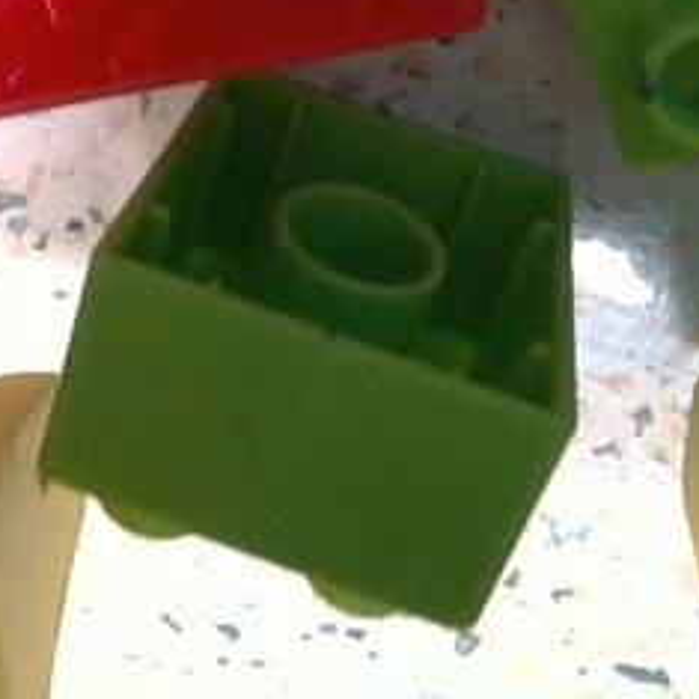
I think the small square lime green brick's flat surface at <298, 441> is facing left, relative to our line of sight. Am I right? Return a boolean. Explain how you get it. Normal (right, down, forward): [-0.13, 0.51, -0.85]
Result: true
